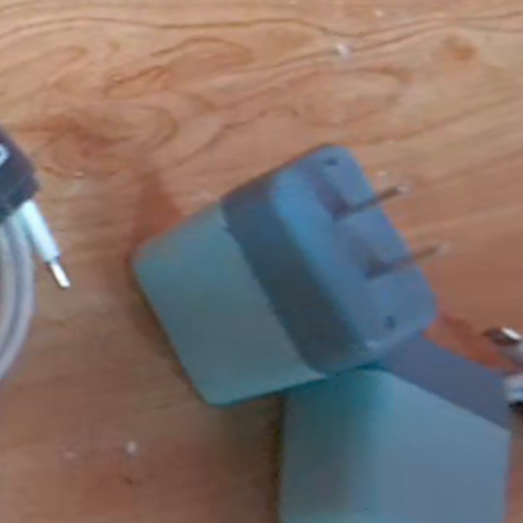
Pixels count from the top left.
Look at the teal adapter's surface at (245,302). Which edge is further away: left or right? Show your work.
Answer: Normal (right, down, forward): x=-0.54, y=0.29, z=-0.79
Result: left
